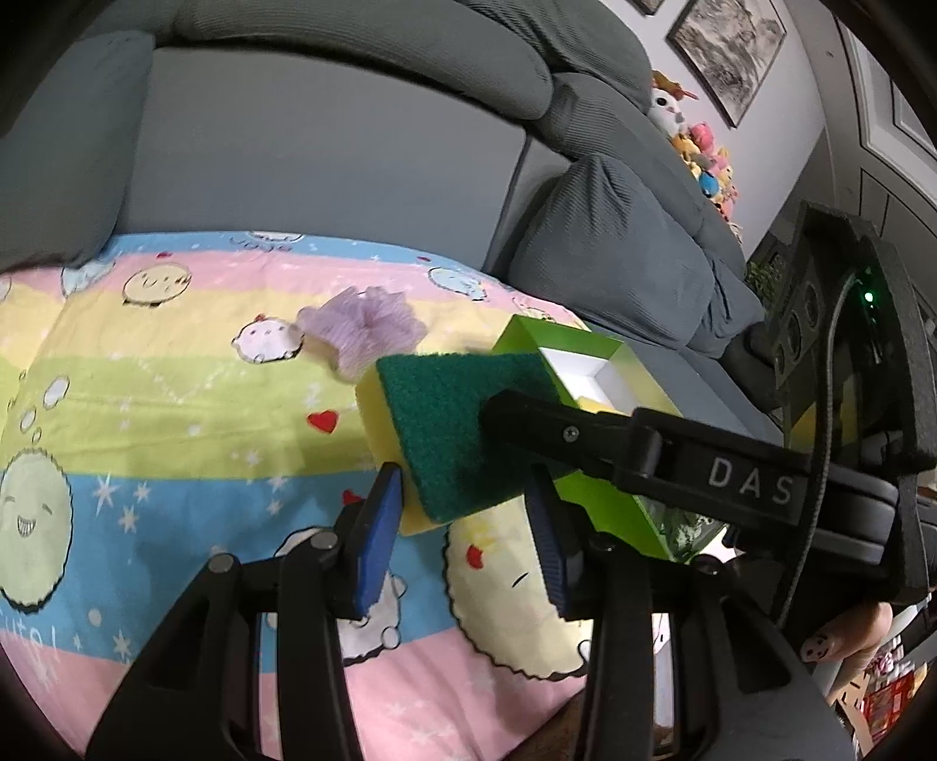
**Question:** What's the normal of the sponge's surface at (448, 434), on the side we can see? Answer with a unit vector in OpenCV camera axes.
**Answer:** [0.47, -0.43, -0.77]

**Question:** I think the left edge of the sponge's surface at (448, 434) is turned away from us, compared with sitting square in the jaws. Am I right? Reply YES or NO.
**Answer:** NO

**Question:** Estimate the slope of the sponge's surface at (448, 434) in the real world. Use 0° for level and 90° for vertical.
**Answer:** 21°

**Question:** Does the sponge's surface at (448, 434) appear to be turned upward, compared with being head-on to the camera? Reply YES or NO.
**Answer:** YES

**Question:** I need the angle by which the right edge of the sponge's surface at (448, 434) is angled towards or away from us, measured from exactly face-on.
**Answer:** away by 27°

